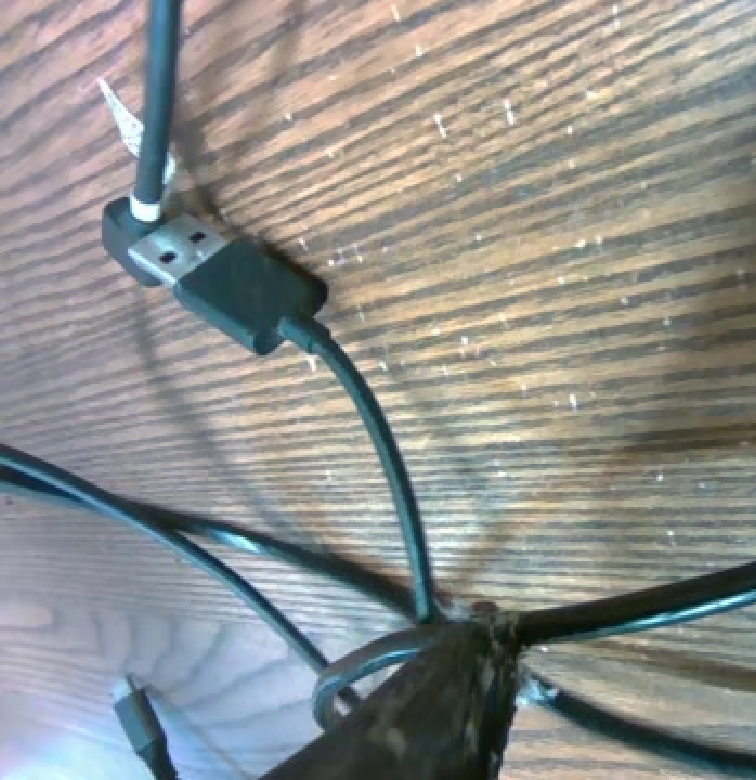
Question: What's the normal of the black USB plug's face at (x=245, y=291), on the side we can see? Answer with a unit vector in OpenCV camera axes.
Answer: (-0.24, -0.30, -0.92)

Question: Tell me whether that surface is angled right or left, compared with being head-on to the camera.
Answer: Left

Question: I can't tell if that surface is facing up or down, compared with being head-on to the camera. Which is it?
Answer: Up

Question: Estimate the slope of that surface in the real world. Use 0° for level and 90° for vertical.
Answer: 55°

